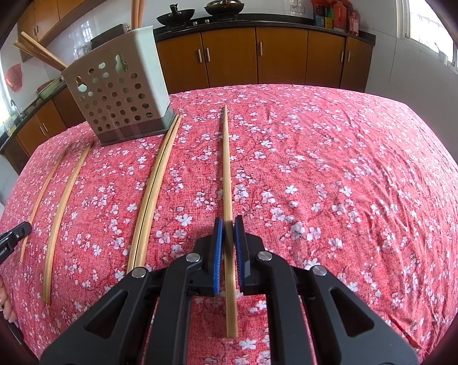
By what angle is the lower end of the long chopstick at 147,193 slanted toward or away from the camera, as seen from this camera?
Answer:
37 deg toward.
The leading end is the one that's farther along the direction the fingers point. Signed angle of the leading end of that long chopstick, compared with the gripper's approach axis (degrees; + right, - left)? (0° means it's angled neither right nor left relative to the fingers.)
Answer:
0
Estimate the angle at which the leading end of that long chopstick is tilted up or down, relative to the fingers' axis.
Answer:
37 deg up.
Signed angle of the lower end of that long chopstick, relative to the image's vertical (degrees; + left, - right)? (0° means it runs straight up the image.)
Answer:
16
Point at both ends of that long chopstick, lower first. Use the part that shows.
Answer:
129,273 and 176,115
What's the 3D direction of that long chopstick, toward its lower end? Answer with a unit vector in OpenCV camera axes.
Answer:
(0.00, 0.80, -0.60)
